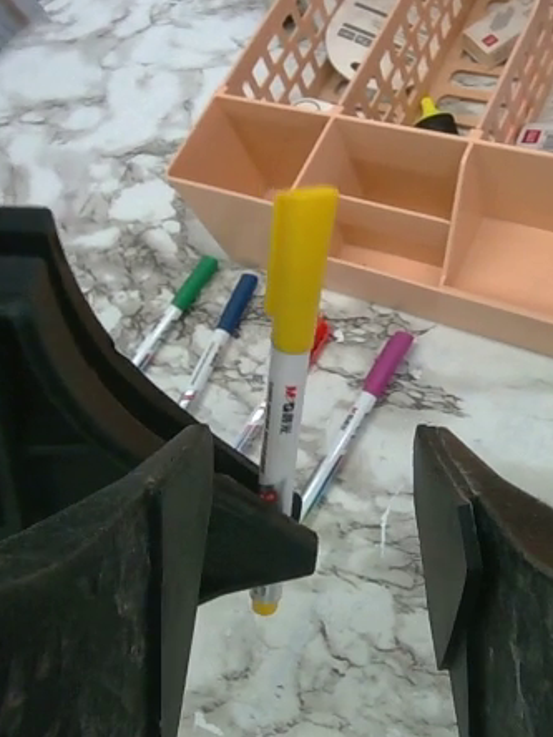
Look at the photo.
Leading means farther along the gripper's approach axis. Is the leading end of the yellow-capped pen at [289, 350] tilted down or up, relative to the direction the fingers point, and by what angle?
68° up
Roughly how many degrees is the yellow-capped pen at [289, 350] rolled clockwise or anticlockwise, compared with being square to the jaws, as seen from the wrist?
7° clockwise
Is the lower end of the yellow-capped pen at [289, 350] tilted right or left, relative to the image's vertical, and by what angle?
5° left
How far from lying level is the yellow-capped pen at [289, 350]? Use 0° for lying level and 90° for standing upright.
47°
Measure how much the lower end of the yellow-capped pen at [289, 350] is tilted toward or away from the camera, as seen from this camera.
30° away
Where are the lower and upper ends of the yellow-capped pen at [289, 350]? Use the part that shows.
[275, 516] and [304, 184]
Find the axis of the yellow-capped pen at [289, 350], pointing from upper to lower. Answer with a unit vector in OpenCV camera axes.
(-0.07, 0.86, 0.50)
